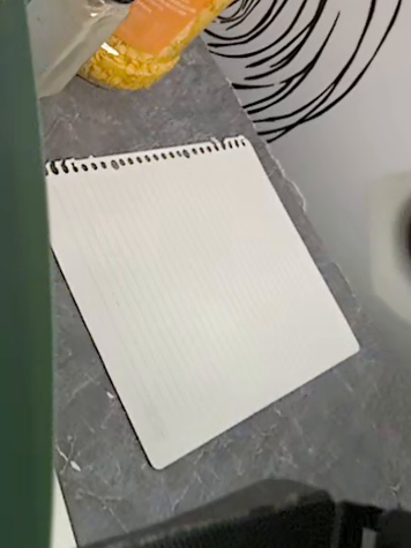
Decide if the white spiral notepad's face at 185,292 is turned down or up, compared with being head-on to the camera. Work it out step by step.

Normal (right, down, forward): x=0.68, y=-0.43, z=-0.59
Result: up

